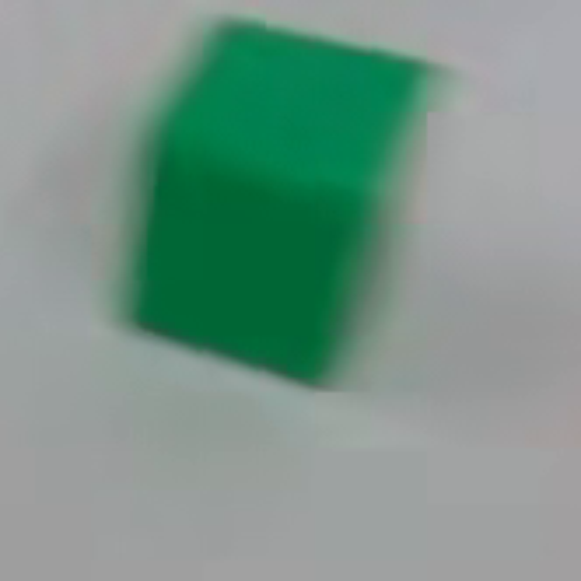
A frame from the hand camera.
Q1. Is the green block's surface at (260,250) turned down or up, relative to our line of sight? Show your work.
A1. Normal (right, down, forward): (-0.28, 0.45, -0.85)
Result: down

